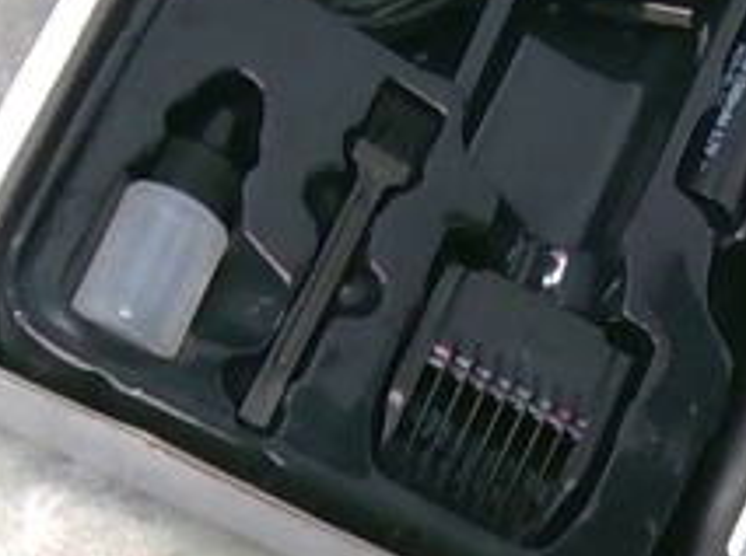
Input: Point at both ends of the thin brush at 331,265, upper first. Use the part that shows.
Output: 416,98 and 250,426
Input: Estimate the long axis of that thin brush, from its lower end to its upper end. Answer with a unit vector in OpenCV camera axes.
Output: (0.43, -0.81, 0.40)
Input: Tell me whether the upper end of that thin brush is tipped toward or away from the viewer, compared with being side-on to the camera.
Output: Away from the viewer
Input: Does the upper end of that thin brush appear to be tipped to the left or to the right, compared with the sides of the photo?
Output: To the right
